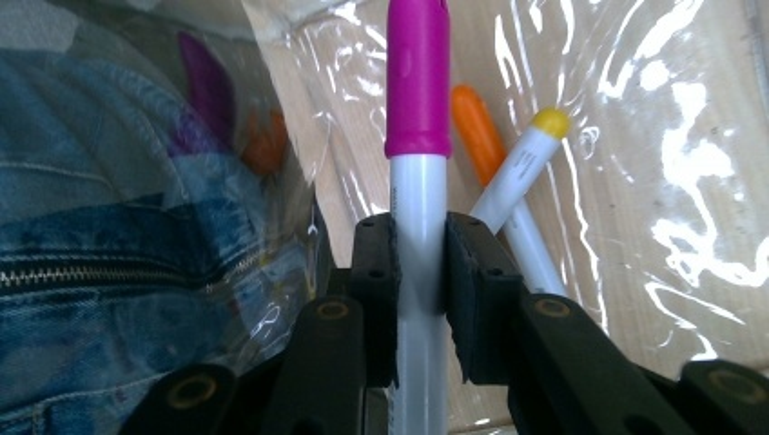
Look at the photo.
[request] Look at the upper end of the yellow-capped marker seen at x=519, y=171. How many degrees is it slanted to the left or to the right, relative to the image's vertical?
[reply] To the right by 33°
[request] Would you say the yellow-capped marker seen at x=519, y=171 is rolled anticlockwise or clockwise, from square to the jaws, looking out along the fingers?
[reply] Clockwise
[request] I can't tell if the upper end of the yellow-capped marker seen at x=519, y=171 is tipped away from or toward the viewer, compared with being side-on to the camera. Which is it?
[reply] Toward the viewer
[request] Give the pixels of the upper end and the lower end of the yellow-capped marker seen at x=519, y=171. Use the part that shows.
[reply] x=559, y=110 and x=482, y=227
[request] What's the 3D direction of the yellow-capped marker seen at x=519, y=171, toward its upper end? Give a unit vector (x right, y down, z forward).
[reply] (0.41, -0.80, -0.44)
